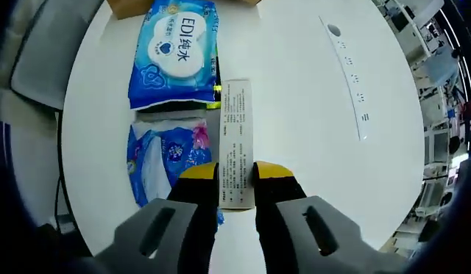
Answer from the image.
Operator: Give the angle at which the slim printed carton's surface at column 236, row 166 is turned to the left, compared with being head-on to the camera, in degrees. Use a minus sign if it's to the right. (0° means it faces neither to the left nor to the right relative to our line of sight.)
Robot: 3
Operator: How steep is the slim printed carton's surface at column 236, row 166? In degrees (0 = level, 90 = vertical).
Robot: 17 degrees
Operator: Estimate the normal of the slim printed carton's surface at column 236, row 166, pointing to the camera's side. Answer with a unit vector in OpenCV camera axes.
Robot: [-0.06, -0.29, -0.95]
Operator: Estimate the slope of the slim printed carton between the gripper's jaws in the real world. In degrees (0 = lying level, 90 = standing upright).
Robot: 13 degrees
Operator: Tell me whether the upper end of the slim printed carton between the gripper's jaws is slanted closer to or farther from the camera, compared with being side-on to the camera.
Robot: farther
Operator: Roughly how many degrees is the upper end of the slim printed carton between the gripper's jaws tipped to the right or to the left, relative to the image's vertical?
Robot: 0 degrees
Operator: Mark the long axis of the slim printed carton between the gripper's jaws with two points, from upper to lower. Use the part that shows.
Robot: column 235, row 79 and column 236, row 209
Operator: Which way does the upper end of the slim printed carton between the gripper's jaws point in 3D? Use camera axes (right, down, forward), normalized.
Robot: [0.00, -0.96, 0.28]
